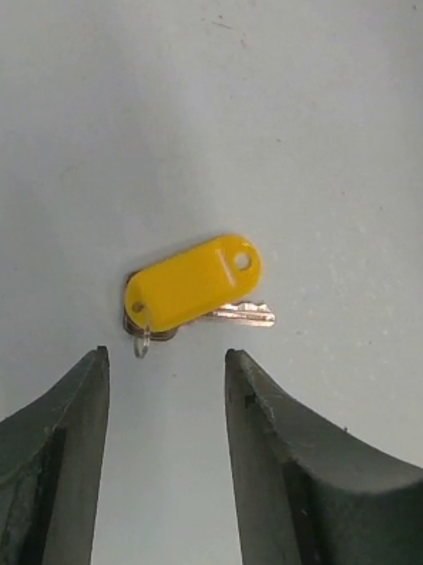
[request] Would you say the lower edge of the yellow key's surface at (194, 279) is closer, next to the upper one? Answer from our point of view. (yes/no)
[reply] yes
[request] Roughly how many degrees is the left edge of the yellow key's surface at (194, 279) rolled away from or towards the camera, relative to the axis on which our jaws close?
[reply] 4 degrees towards
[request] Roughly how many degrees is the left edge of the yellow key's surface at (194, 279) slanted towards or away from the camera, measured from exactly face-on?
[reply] 6 degrees towards
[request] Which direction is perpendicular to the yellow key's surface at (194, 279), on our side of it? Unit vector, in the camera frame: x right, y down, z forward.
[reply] x=0.14, y=-0.18, z=-0.97
